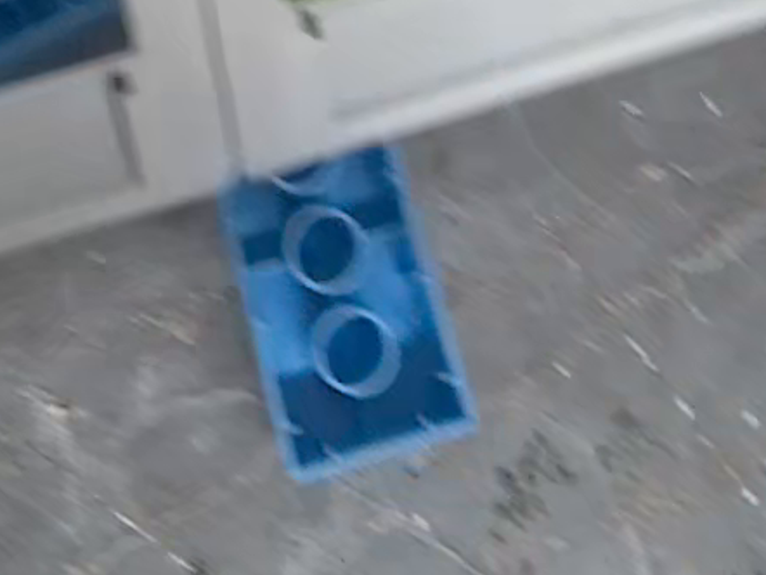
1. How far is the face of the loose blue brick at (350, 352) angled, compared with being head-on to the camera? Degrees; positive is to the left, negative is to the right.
-3
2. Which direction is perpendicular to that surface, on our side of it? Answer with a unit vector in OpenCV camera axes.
[0.08, -0.03, -1.00]
